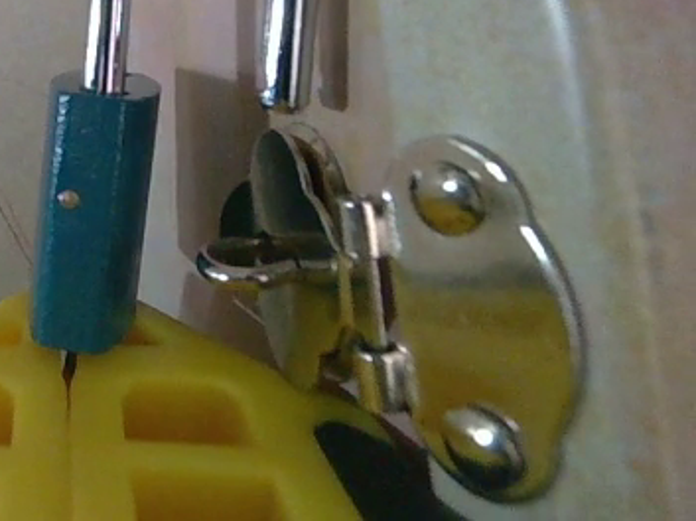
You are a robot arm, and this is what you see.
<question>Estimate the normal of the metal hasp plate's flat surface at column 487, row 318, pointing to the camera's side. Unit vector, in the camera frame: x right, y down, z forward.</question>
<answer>(-0.66, 0.19, -0.73)</answer>
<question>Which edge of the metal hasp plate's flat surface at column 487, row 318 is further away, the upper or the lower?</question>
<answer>Lower.</answer>
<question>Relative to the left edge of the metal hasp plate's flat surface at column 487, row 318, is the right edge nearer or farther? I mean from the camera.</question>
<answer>Nearer.</answer>
